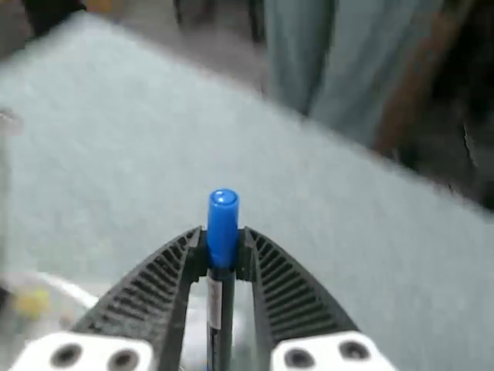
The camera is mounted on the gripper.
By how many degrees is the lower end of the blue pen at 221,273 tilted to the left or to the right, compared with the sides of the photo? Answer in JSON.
{"direction": "left", "degrees": 1}
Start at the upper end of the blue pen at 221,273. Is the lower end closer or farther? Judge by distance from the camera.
farther
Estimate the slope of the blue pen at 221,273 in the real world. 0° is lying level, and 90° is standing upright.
60°
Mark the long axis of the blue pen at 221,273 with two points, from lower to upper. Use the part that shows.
219,370 and 223,188
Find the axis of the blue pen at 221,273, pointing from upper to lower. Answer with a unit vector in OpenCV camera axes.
[-0.05, 0.88, 0.48]
